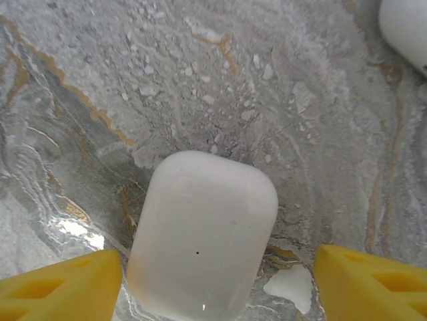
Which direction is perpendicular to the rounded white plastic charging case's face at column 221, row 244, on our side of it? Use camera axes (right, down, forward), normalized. (-0.03, 0.09, -1.00)
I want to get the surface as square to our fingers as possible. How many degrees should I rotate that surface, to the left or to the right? Turn it right by 1°
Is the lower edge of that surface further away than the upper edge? Yes
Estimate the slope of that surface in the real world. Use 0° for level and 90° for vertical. 2°
